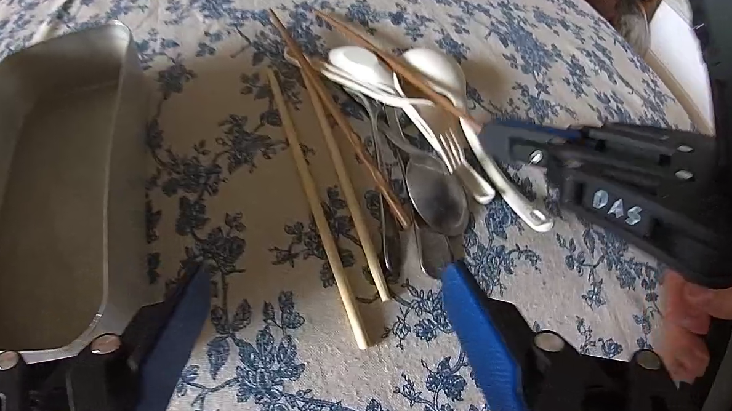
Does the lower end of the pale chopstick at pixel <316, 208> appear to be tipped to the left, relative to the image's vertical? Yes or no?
no
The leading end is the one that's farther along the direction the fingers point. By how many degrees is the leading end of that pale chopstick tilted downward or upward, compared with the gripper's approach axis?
40 deg up
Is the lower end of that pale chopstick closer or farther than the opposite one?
closer
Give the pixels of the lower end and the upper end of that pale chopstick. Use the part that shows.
<366, 348> and <269, 67>
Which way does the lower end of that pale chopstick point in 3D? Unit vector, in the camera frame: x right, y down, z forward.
x=0.35, y=0.84, z=-0.42
